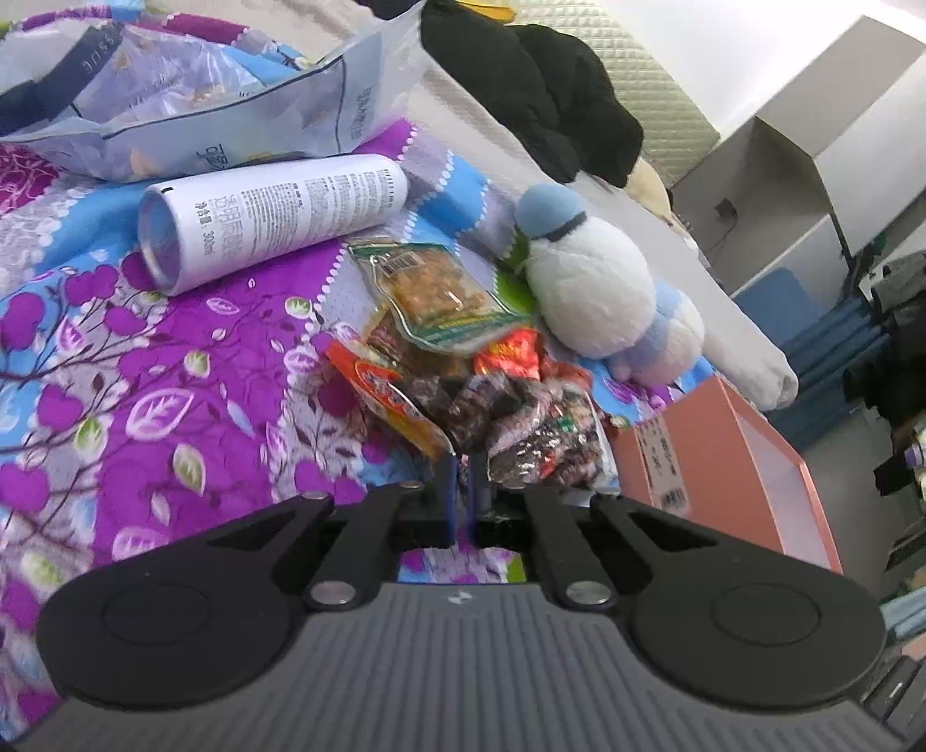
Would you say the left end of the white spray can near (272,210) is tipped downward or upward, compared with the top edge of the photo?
downward
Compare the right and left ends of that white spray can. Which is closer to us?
the left end
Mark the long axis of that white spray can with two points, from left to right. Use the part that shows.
(142,253) and (407,181)
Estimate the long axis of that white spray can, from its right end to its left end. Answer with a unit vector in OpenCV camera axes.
x=-0.44, y=0.46, z=-0.77
